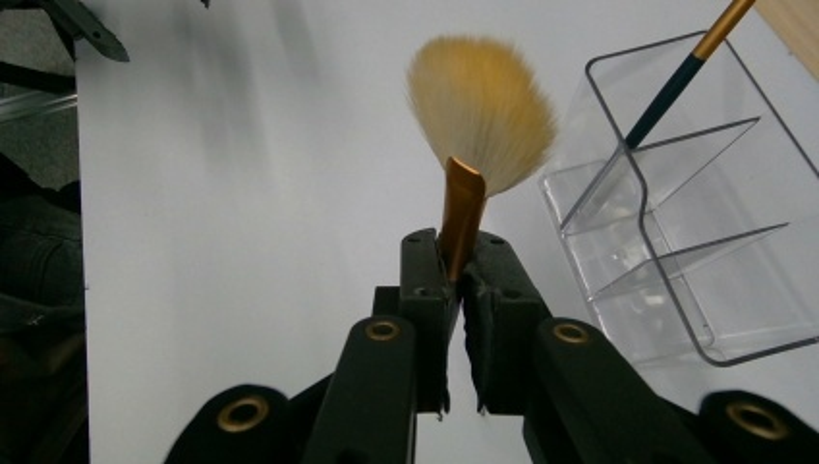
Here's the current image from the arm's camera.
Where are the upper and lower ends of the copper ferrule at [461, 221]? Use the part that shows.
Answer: [472, 160] and [451, 281]
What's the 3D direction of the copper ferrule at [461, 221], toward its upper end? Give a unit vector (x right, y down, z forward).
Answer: (0.07, -0.81, -0.59)
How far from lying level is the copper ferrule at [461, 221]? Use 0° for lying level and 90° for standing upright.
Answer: 56 deg.
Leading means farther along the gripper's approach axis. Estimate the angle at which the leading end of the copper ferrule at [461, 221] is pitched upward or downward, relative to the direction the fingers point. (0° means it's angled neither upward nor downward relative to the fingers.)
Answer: Downward by 72 deg.
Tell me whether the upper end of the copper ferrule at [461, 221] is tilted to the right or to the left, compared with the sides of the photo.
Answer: To the right.
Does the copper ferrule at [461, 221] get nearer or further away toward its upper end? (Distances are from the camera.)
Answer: Nearer.
